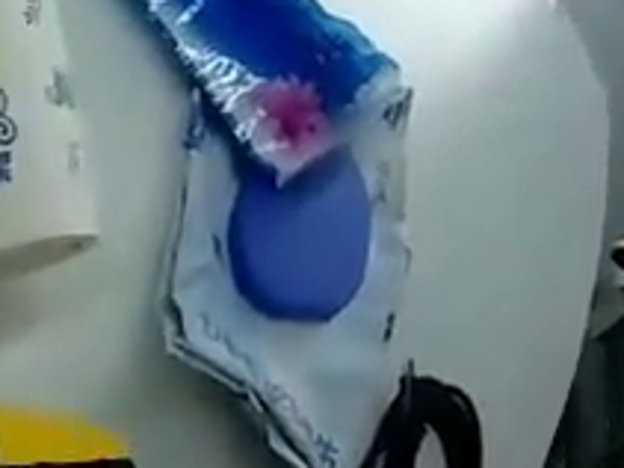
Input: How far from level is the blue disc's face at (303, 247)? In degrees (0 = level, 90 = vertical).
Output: 2°
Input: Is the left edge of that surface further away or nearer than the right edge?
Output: Nearer
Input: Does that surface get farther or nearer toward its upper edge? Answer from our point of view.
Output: Farther
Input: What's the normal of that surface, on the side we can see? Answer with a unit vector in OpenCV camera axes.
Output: (0.73, -0.36, -0.59)
